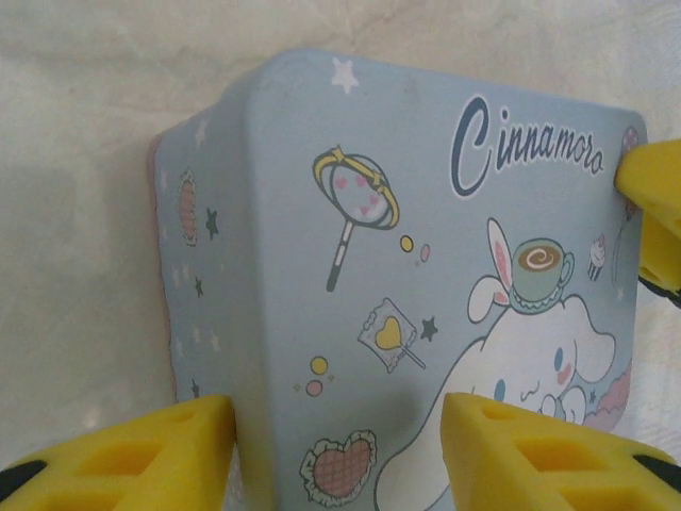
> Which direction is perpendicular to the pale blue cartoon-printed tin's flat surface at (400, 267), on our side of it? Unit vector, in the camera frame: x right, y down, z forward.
x=0.60, y=0.07, z=-0.80
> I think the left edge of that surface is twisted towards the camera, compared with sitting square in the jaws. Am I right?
Yes
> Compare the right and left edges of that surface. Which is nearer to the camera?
The left edge
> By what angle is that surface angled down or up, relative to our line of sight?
Down by 8 degrees
